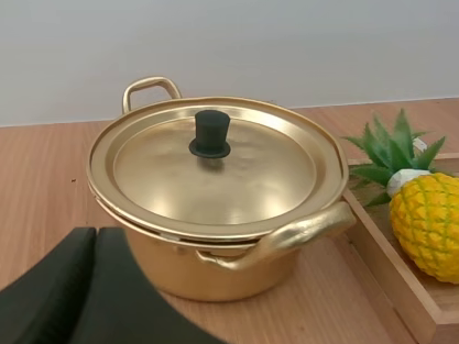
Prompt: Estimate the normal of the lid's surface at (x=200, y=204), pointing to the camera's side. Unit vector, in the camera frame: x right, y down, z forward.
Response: x=0.04, y=-0.82, z=-0.57

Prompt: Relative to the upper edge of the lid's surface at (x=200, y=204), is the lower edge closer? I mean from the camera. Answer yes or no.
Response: Yes.

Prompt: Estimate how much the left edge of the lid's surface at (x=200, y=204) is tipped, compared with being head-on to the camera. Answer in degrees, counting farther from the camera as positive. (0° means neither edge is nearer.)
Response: -1

